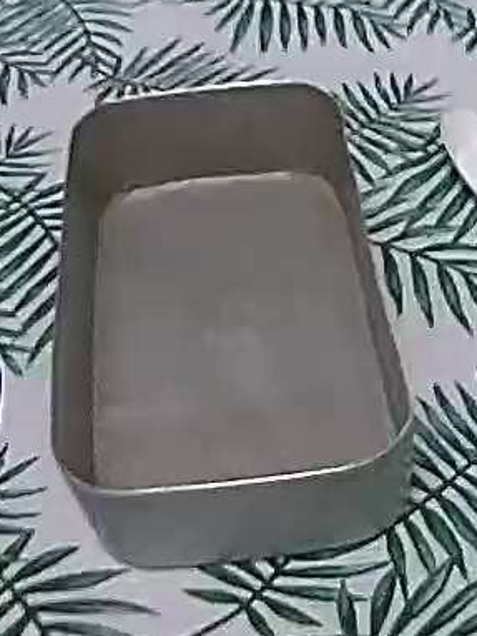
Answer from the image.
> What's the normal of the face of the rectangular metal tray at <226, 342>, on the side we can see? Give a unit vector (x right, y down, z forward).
x=-0.10, y=-0.64, z=-0.76
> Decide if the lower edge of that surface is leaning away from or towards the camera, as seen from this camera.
Towards
